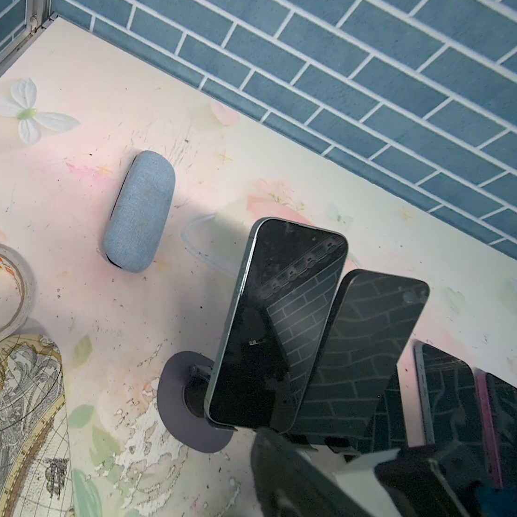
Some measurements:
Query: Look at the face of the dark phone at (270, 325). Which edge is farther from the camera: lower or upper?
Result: lower
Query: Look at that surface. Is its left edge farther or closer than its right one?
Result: closer
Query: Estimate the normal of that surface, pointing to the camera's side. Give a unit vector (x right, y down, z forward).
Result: (0.52, 0.14, -0.84)
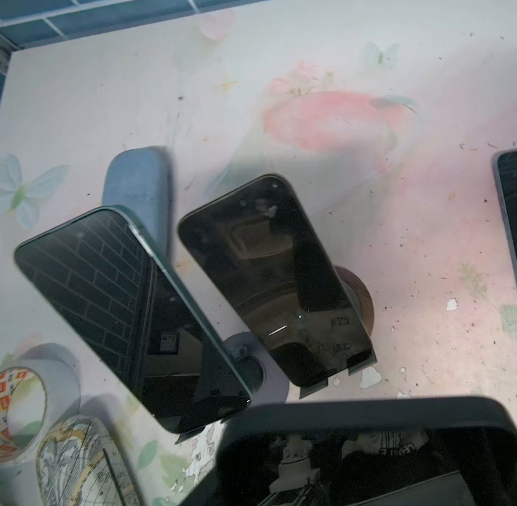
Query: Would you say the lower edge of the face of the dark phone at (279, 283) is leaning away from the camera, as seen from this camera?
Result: yes
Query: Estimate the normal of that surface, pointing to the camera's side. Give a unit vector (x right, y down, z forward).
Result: (-0.18, 0.40, -0.90)
